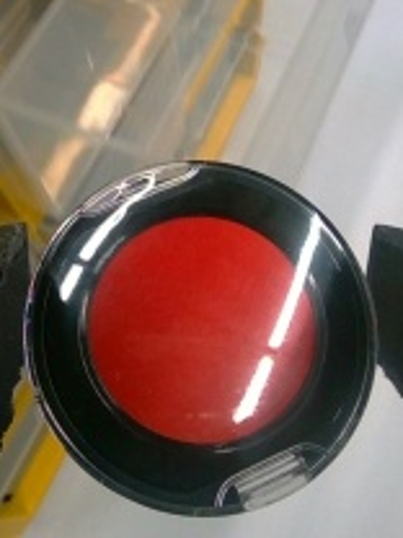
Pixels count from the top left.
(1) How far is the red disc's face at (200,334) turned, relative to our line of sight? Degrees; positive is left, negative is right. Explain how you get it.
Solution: Normal (right, down, forward): [0.10, -0.21, -0.97]
Result: -5
